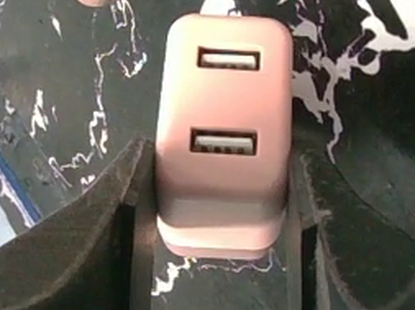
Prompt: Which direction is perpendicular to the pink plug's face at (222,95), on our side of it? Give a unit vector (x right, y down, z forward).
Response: x=-0.08, y=-0.29, z=-0.95

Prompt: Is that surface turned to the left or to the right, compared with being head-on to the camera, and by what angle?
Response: 4 deg to the left

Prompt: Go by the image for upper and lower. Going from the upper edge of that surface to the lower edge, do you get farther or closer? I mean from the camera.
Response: closer

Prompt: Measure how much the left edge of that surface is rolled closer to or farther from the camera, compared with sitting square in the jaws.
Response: 1 deg farther from the camera

